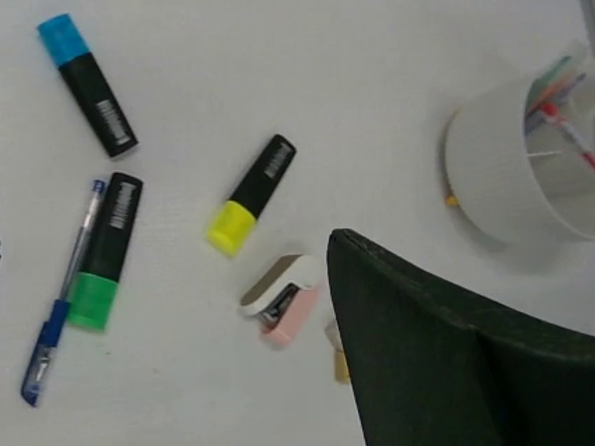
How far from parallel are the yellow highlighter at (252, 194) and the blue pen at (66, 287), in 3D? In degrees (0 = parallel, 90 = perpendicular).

19°

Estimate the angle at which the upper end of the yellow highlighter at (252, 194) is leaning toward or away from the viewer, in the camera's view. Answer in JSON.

{"direction": "away", "degrees": 28}

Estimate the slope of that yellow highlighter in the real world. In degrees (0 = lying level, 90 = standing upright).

2°

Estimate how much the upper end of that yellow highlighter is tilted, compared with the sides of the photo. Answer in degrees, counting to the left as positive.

-33

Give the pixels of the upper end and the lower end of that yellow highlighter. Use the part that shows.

(287, 139) and (216, 248)

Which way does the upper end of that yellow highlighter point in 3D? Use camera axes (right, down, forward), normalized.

(0.45, -0.77, 0.46)

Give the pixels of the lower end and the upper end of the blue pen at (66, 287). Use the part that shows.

(27, 404) and (102, 181)

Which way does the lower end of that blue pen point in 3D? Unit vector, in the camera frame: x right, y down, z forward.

(-0.18, 0.93, -0.33)

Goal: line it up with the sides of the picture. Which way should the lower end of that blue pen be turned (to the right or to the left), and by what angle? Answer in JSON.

{"turn": "right", "degrees": 19}

